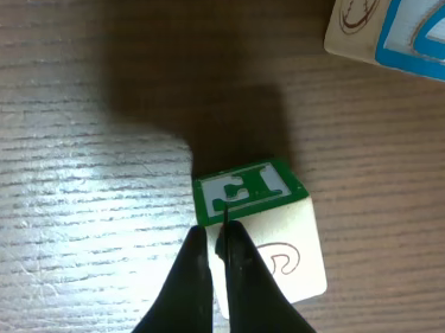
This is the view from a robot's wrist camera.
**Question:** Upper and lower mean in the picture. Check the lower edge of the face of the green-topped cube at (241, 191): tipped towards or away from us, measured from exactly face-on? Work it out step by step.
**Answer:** Normal (right, down, forward): x=-0.17, y=-0.87, z=-0.46
Result: Towards

